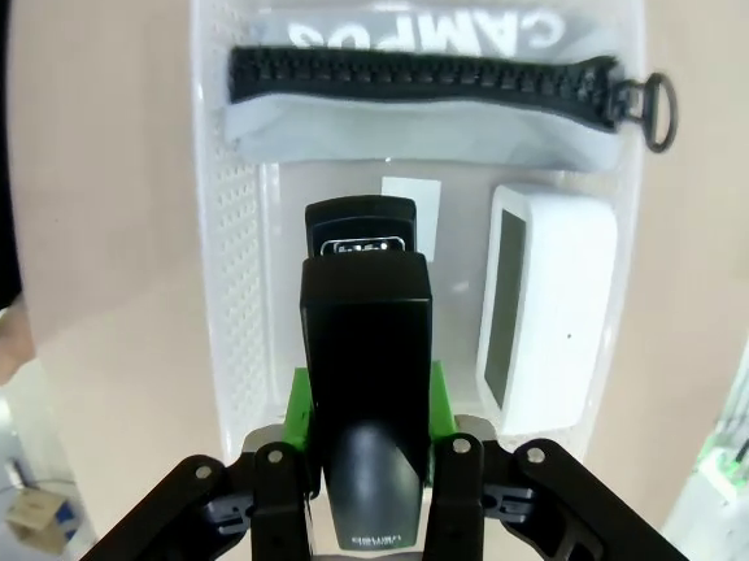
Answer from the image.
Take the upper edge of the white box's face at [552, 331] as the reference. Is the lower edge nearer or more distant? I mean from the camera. more distant
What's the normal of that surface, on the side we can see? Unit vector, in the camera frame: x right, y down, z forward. [0.01, 0.33, -0.94]
